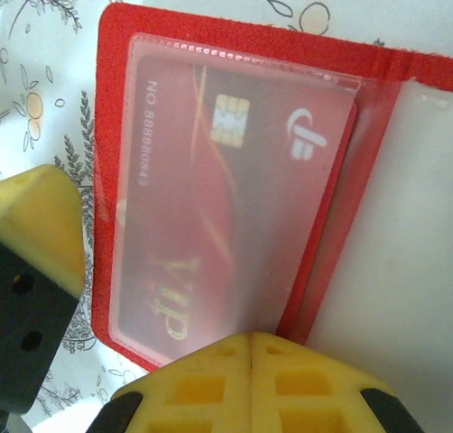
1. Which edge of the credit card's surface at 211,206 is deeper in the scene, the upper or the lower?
lower
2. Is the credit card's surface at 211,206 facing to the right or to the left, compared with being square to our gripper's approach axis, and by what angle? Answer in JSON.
{"direction": "left", "degrees": 30}
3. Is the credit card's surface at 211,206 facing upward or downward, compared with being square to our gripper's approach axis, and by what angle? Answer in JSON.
{"direction": "up", "degrees": 12}
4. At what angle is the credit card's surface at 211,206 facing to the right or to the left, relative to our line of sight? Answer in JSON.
{"direction": "left", "degrees": 35}
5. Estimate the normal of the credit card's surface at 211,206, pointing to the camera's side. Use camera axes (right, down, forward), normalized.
(-0.53, 0.20, -0.82)
